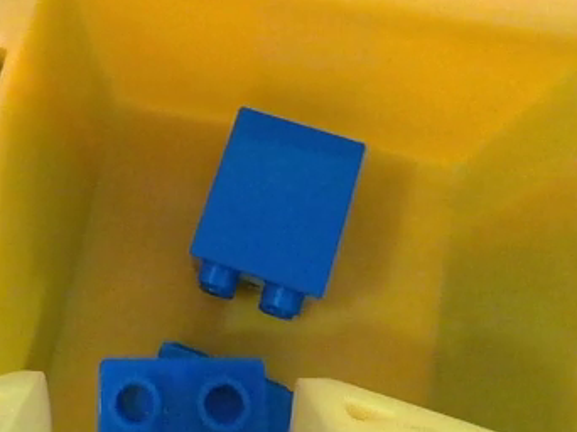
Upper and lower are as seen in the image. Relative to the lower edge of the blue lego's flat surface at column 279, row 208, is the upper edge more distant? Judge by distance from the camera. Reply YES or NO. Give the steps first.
Normal (right, down, forward): x=0.09, y=-0.21, z=-0.97
Result: YES
